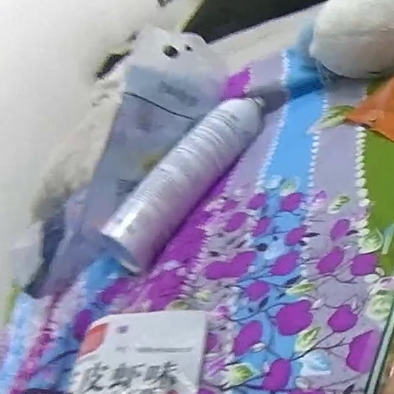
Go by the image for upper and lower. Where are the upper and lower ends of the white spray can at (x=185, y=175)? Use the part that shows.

(x=260, y=97) and (x=119, y=260)

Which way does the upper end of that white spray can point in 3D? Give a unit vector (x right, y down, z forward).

x=0.59, y=-0.68, z=0.43

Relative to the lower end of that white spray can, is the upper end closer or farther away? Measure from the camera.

farther away

